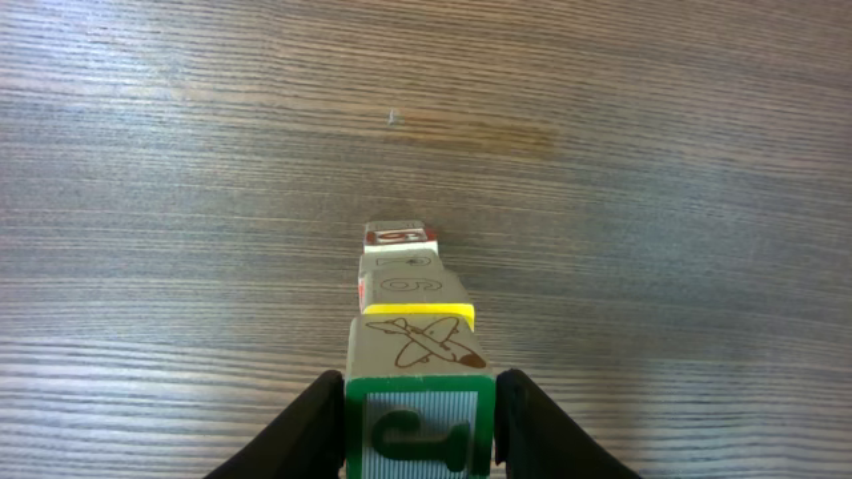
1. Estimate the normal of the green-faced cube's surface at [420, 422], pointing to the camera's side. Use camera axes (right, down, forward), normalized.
(0.06, 0.15, -0.99)
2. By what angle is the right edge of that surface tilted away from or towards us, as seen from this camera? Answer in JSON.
{"direction": "away", "degrees": 3}
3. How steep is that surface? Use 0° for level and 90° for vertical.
5°
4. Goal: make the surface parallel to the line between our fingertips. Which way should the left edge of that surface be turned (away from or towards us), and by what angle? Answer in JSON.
{"turn": "away", "degrees": 3}
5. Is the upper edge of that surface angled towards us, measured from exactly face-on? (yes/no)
yes
